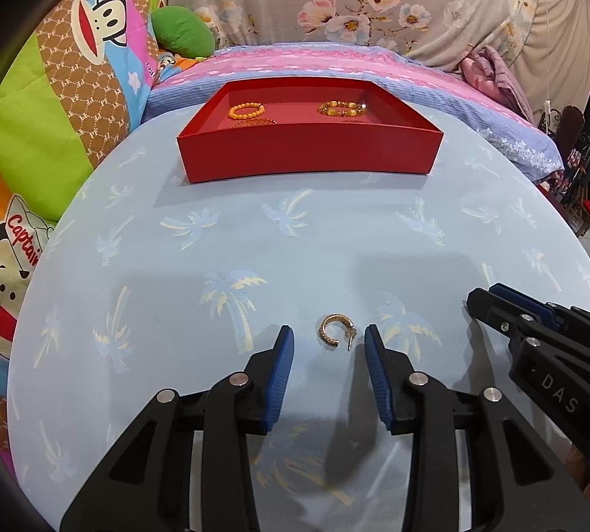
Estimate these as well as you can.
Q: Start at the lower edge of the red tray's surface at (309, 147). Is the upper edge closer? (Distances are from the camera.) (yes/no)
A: Yes
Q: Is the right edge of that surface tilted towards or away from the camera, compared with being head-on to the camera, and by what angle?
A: Away from the camera by 7°
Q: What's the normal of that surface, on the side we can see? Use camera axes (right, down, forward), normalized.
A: x=0.09, y=0.82, z=-0.57
